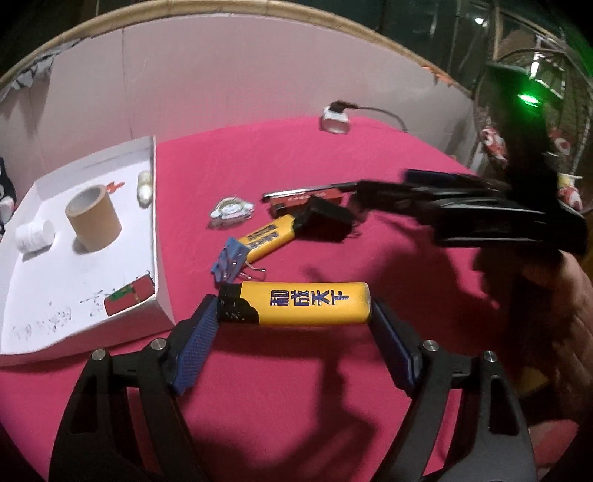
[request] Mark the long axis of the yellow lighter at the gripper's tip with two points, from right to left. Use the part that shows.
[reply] (x=370, y=302) and (x=217, y=301)
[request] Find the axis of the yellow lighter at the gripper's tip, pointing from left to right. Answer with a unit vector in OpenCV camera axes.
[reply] (1.00, 0.01, 0.03)
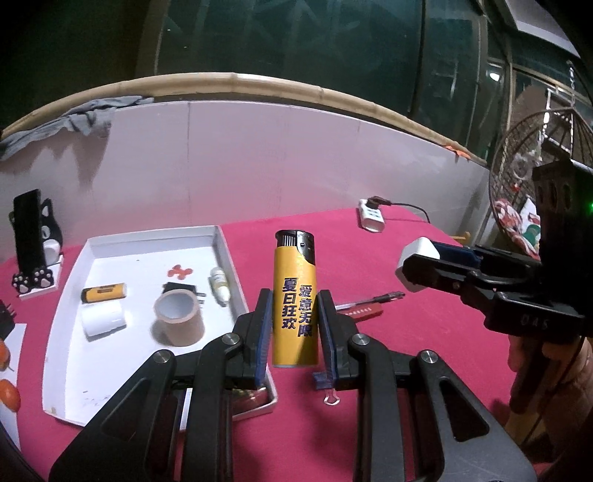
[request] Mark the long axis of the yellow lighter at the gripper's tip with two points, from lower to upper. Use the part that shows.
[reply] (x=295, y=367) and (x=294, y=229)
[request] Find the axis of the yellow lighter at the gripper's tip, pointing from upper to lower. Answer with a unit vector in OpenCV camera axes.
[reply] (0.01, 0.89, -0.46)
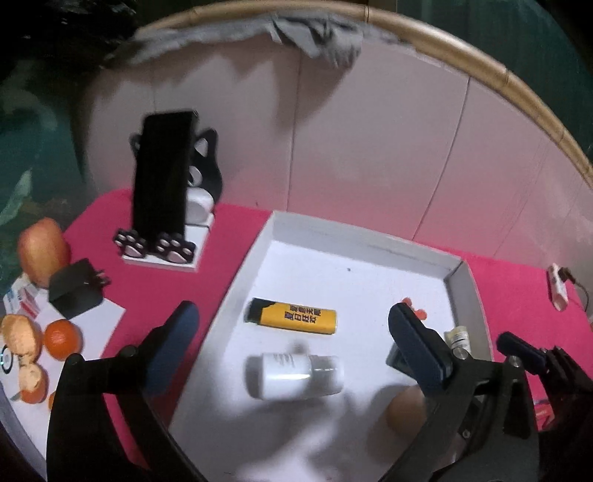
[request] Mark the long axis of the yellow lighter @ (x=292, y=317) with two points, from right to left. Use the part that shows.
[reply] (x=336, y=323) and (x=248, y=308)
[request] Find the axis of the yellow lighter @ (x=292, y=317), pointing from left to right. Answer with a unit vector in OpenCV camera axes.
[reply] (0.99, 0.17, -0.01)
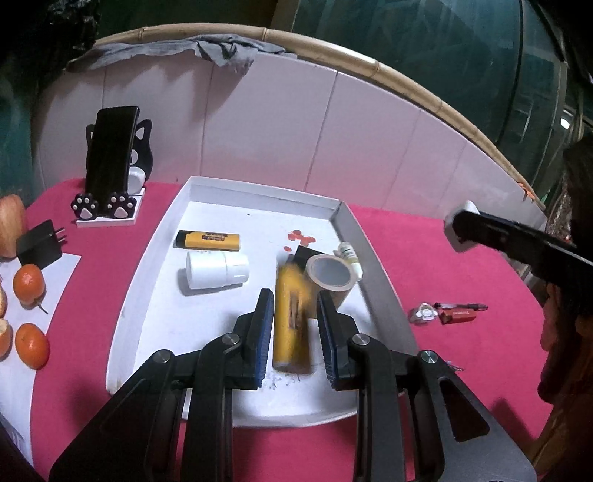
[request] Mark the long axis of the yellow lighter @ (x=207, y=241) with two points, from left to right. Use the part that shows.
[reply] (x=174, y=238) and (x=240, y=244)
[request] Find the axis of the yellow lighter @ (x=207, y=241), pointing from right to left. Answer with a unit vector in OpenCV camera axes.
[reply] (-0.94, -0.09, -0.32)
